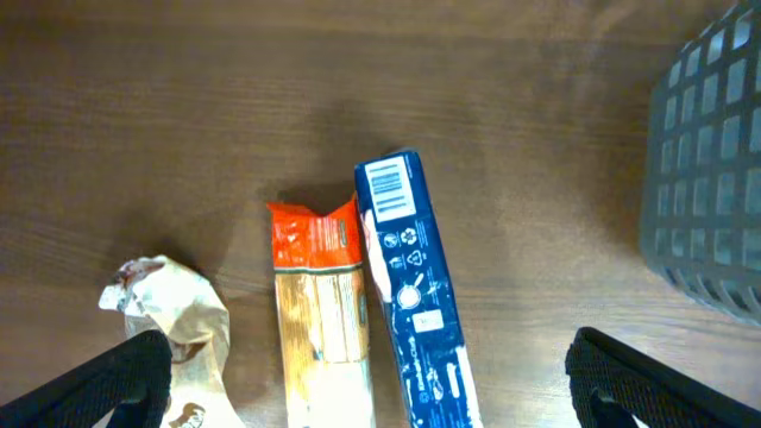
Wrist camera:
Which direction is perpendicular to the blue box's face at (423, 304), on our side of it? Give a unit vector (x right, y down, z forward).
[-0.11, 0.00, -0.99]
